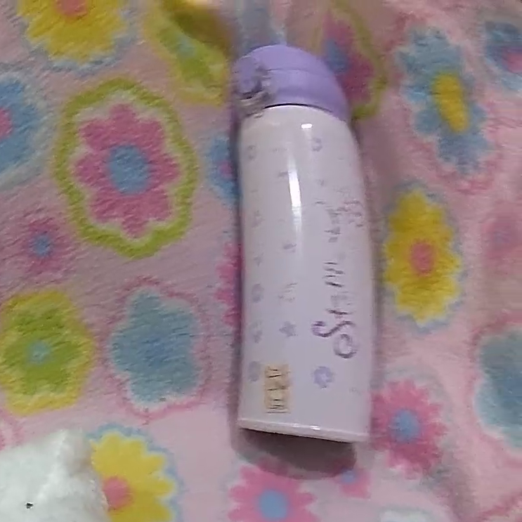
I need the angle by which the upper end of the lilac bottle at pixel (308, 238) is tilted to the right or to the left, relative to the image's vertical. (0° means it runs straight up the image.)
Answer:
Left by 3°.
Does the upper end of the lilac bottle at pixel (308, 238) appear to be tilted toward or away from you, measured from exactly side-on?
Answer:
Away.
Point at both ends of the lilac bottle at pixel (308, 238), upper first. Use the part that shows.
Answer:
(280, 43) and (303, 438)
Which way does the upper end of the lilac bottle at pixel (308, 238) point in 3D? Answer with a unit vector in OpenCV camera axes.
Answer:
x=0.03, y=-0.95, z=0.32
